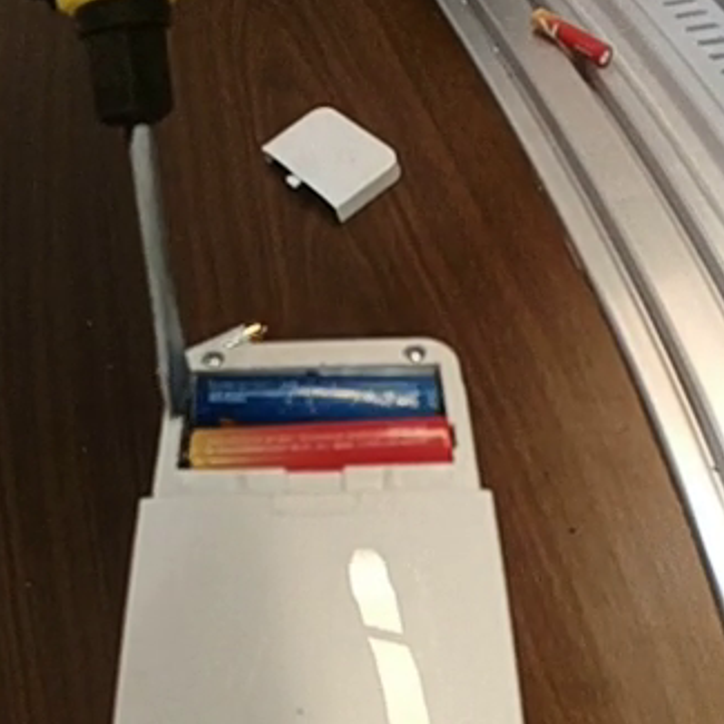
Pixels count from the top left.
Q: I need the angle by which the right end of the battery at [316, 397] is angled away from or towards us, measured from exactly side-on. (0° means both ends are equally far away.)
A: away by 2 deg
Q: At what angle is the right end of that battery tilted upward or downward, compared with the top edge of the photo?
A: up by 3 deg
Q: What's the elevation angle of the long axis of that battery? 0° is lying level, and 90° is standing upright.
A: 16 deg
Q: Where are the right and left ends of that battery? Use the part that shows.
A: [442, 392] and [191, 404]
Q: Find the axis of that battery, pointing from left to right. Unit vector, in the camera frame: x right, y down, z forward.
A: [0.99, -0.04, 0.10]
